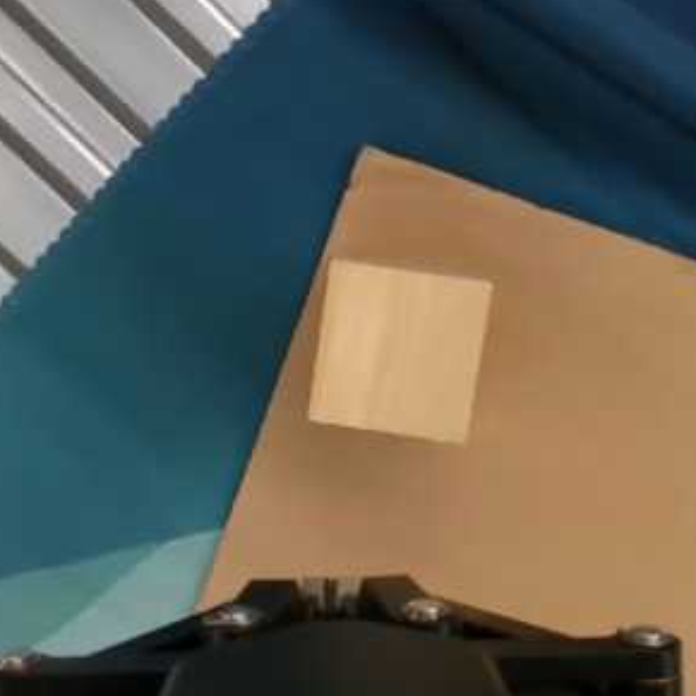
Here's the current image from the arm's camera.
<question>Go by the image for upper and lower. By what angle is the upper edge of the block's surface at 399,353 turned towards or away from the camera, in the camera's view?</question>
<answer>7° towards the camera</answer>
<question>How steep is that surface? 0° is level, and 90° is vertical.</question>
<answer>1°</answer>
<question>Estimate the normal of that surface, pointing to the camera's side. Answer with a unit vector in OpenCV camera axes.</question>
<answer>[-0.02, 0.12, -0.99]</answer>
